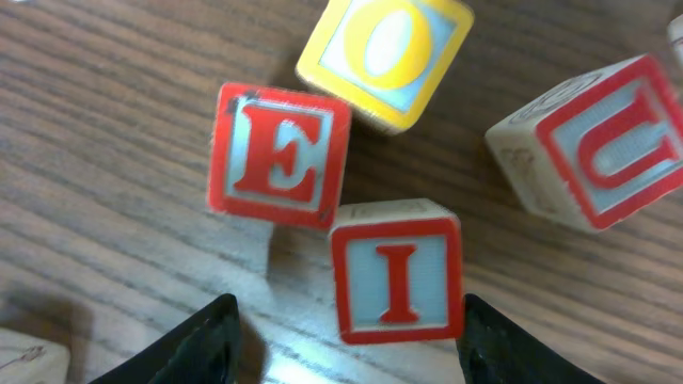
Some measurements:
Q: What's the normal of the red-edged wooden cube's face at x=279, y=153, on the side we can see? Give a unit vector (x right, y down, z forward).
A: (-0.02, 0.10, -0.99)
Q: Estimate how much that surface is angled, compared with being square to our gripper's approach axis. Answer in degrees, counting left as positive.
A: 1
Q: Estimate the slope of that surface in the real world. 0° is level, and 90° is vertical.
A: 1°
